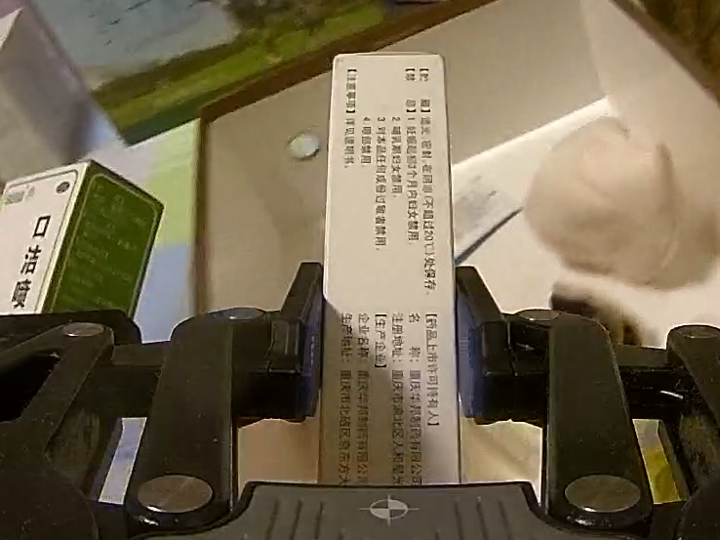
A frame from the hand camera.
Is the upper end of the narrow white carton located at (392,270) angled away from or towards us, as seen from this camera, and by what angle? 23 deg away from us
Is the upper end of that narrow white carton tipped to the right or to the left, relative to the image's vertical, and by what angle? 1 deg to the left
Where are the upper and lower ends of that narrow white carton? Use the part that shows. (388,53) and (395,485)
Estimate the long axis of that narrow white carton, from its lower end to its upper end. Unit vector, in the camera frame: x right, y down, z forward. x=0.00, y=-0.93, z=0.36
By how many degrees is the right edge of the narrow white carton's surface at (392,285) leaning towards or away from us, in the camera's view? 0 deg
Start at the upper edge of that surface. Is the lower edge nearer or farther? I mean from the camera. Nearer
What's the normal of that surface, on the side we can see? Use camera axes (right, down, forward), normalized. x=-0.05, y=-0.36, z=-0.93
